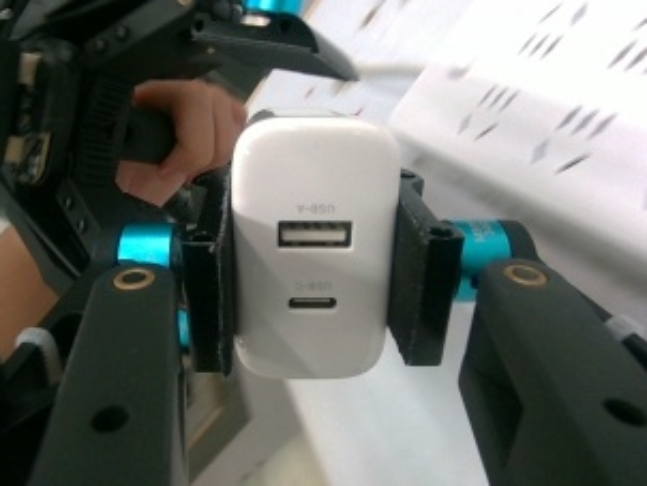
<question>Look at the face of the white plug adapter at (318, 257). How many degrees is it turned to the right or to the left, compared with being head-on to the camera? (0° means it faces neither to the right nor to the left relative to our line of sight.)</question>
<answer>Right by 7 deg.</answer>
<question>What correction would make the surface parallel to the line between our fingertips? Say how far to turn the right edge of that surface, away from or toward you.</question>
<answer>0 deg.</answer>
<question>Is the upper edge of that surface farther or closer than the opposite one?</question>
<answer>Closer.</answer>
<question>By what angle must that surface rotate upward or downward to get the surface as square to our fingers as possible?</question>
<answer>Turn it up by 2 deg.</answer>
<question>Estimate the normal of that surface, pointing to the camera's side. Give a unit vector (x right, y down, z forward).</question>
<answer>x=0.12, y=0.37, z=-0.92</answer>
